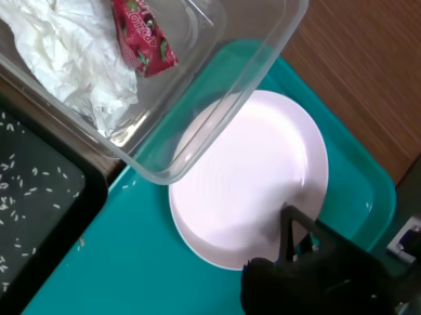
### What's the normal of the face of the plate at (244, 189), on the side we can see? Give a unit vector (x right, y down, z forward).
(0.53, 0.14, -0.84)

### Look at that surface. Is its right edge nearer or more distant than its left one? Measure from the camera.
more distant

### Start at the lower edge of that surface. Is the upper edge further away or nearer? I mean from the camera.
nearer

